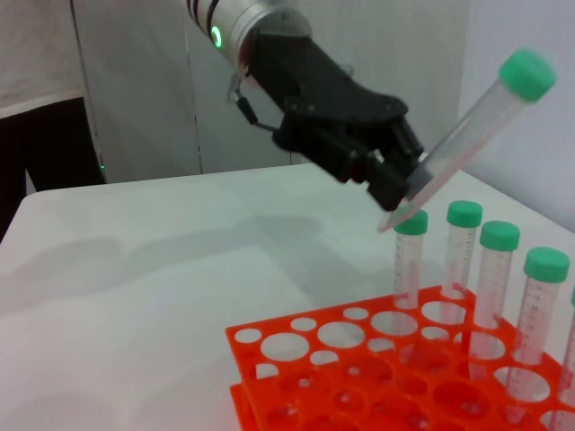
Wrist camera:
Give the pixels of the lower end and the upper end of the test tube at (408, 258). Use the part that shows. (405, 308) and (412, 209)
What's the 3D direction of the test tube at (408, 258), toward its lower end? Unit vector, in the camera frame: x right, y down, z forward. [0.06, 0.84, 0.54]
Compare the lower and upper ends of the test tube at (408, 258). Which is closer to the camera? upper
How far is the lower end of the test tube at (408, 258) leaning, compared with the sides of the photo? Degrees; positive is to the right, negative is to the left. -4
